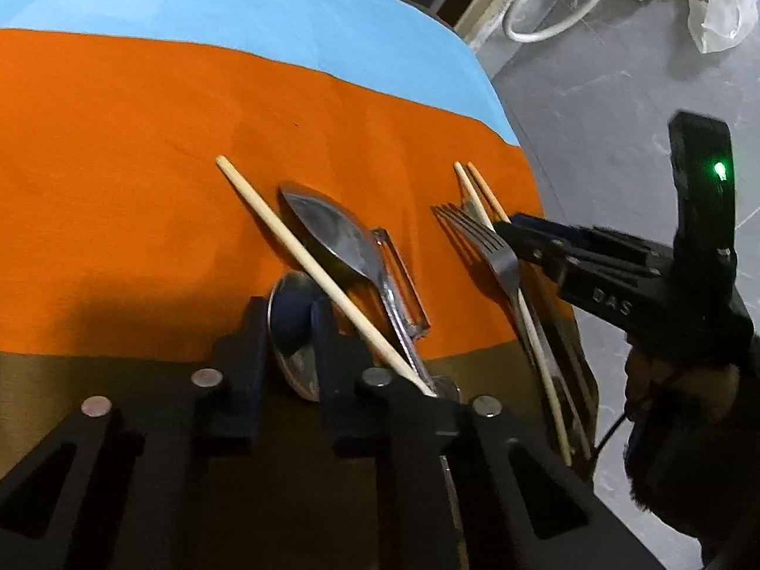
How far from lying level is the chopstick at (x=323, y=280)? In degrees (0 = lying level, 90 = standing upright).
7°
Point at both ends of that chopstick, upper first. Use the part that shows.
(x=217, y=157) and (x=430, y=400)
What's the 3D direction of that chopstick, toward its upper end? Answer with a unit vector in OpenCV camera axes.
(-0.67, -0.74, -0.06)
